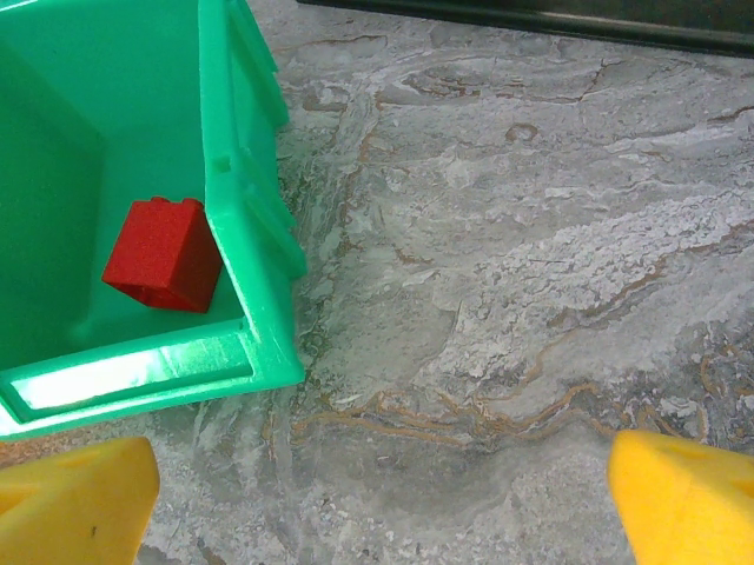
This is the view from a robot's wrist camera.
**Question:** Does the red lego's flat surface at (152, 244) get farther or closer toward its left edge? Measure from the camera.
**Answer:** farther

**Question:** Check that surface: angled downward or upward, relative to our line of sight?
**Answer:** up

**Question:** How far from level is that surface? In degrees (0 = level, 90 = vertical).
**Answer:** 4°

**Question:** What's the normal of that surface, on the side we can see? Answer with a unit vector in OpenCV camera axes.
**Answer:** x=-0.13, y=-0.34, z=-0.93

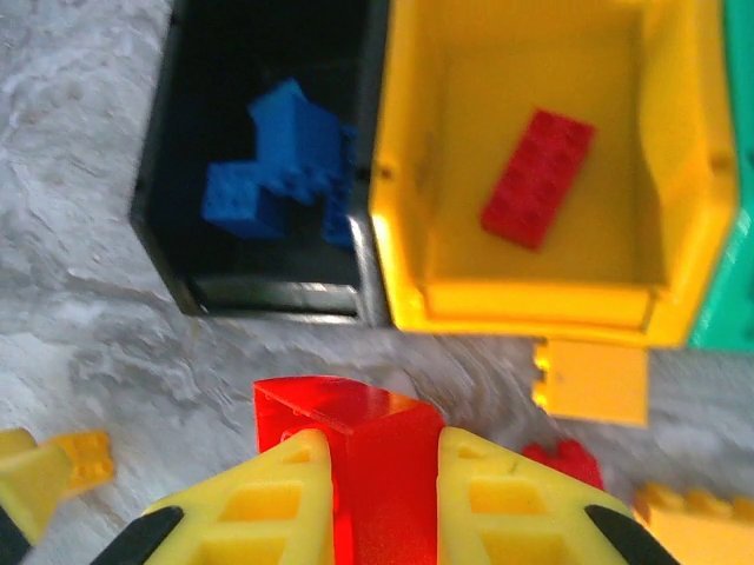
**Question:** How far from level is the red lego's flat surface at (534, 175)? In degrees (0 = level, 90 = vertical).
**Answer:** 1°

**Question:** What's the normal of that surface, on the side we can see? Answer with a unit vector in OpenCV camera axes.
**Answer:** x=-0.29, y=-0.19, z=-0.94

